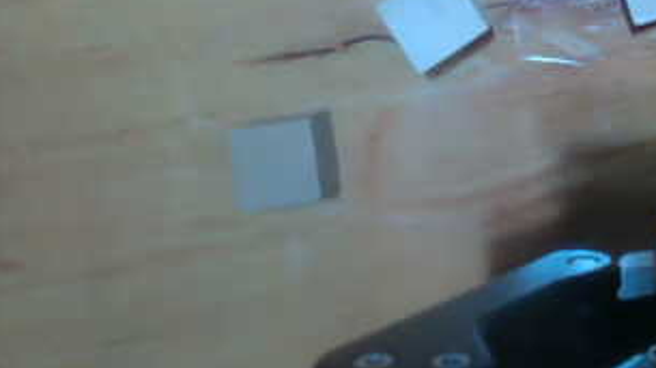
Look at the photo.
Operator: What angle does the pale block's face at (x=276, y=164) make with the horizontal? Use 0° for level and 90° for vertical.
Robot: 1°.
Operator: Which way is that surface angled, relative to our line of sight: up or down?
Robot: Down.
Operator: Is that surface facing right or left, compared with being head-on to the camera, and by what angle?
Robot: 17° left.
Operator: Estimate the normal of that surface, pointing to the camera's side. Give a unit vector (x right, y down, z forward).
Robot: [-0.24, 0.18, -0.95]
